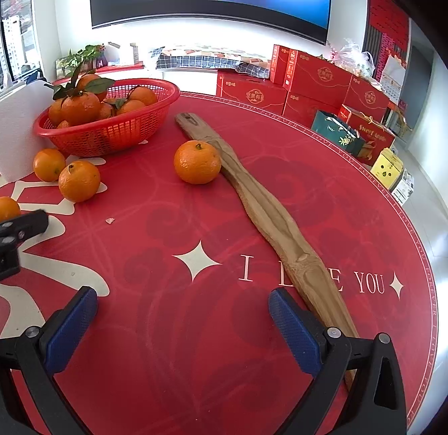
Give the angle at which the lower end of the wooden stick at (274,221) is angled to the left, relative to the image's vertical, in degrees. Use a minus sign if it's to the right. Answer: -34
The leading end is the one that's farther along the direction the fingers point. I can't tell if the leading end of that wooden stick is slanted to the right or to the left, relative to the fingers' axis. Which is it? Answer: left
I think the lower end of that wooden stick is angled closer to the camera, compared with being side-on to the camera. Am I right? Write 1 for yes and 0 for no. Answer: 1
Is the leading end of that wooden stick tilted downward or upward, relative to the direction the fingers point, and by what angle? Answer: up by 39°
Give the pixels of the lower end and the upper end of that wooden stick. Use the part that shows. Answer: (343,346) and (182,110)
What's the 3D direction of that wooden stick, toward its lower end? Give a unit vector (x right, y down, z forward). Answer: x=0.43, y=0.74, z=-0.52
